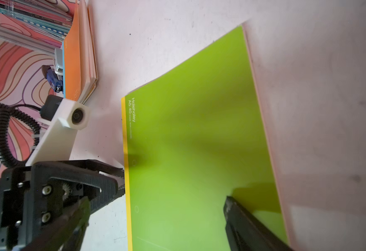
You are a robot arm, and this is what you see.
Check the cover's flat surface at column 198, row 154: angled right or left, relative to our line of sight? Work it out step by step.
Normal (right, down, forward): [-0.56, -0.04, -0.83]
Result: Left
